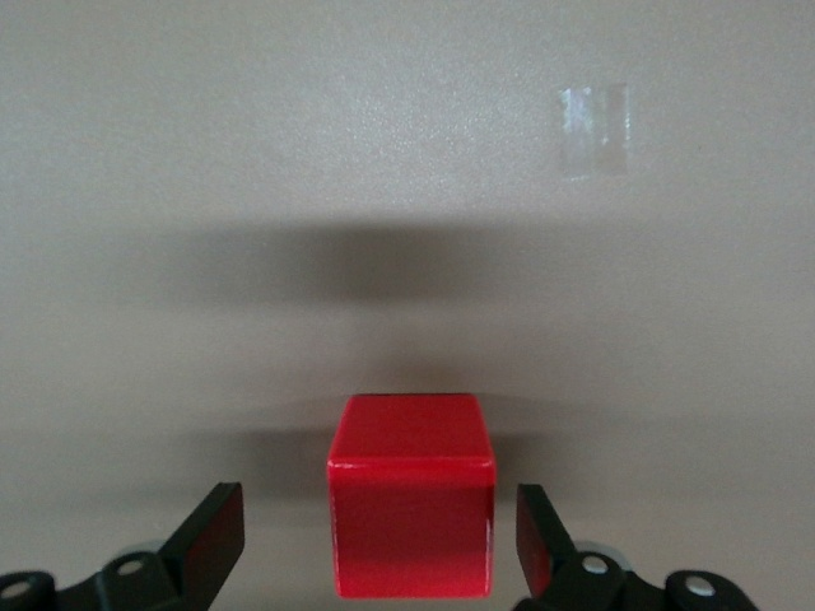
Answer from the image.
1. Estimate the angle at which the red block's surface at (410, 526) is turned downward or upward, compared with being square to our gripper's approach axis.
down by 7 degrees
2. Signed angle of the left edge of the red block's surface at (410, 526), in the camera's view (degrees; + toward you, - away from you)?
-1
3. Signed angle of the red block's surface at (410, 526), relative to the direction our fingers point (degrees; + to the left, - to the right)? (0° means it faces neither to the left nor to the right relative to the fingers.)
1
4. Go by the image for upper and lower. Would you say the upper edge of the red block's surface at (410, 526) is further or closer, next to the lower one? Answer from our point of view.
closer
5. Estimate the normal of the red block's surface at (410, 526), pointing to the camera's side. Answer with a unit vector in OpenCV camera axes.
x=-0.02, y=0.20, z=-0.98
